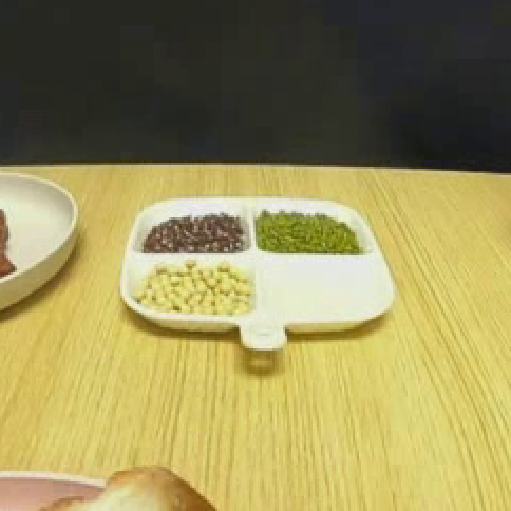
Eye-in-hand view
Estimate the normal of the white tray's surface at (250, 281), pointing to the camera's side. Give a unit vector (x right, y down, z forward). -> [0.04, -0.86, -0.50]
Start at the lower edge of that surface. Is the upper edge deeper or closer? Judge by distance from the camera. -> deeper
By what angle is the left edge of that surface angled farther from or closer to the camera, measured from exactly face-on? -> 5° closer
